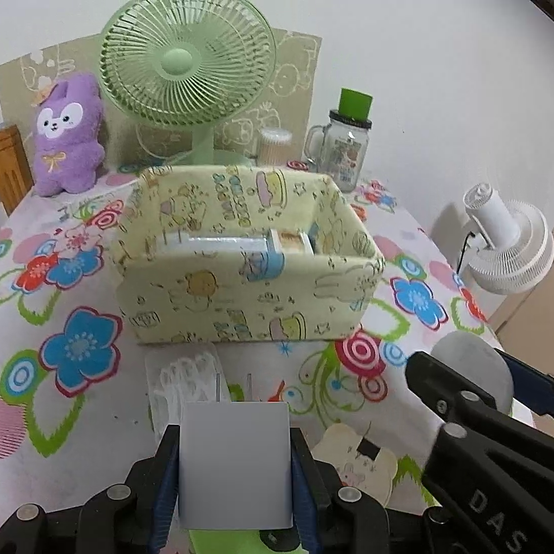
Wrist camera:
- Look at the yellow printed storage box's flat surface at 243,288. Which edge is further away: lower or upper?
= lower
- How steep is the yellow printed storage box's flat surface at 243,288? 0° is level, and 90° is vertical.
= 88 degrees
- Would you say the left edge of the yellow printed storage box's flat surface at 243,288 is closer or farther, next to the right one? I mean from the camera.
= closer
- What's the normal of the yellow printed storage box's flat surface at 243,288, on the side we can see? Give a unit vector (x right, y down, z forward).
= x=0.16, y=0.70, z=-0.70
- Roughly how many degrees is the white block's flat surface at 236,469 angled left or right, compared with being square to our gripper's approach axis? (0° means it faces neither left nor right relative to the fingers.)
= 1 degree right
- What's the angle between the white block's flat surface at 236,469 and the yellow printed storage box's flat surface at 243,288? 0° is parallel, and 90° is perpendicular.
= 85 degrees
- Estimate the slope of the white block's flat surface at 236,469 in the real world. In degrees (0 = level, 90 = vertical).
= 7 degrees
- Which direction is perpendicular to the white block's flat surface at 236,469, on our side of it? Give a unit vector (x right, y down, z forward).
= x=0.15, y=-0.65, z=-0.74
